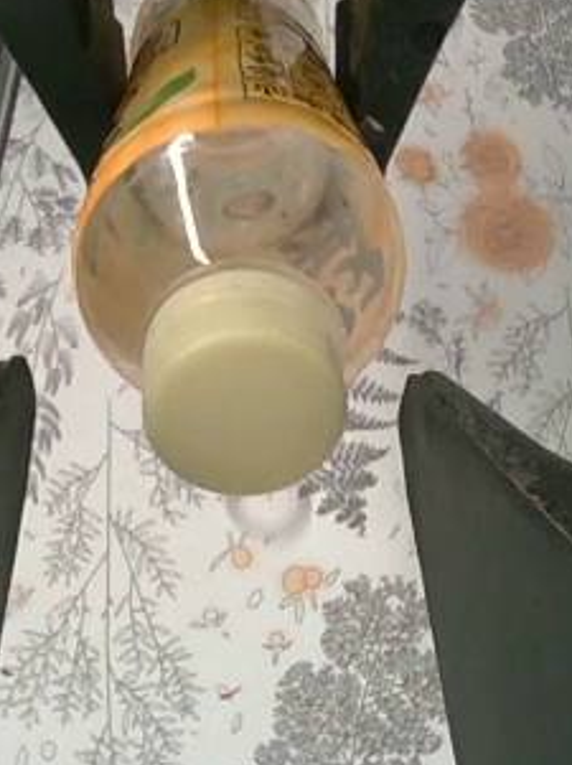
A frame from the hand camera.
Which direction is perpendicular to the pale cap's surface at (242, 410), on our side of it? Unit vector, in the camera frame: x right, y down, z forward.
(0.10, 0.44, -0.89)

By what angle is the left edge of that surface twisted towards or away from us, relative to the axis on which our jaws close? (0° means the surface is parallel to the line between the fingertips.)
Towards us by 3 degrees

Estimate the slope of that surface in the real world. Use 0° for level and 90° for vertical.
46 degrees

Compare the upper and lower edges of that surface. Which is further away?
The lower edge

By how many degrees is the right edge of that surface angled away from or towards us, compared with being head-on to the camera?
Away from us by 4 degrees

